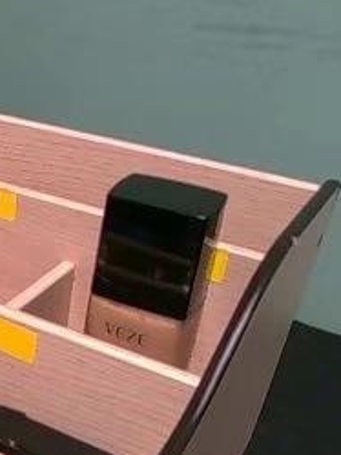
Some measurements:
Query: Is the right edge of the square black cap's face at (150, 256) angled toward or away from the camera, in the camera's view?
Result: toward
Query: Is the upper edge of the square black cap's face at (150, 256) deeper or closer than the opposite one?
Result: closer
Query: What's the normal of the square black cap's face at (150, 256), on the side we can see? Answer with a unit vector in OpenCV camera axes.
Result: x=-0.26, y=0.32, z=-0.91
